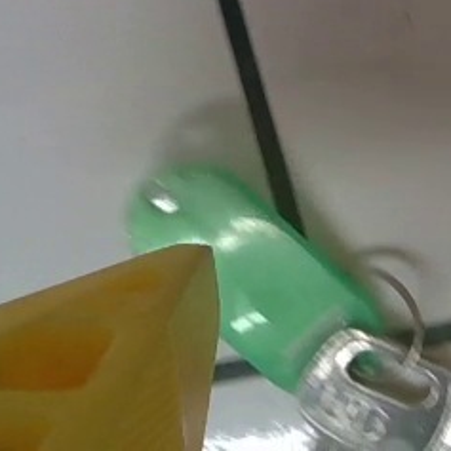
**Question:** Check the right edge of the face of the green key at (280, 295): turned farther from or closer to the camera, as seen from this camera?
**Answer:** closer

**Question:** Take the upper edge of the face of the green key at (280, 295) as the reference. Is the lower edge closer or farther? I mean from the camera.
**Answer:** farther

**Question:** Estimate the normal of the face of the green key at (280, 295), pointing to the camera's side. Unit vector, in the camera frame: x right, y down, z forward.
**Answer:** x=-0.25, y=0.37, z=-0.90

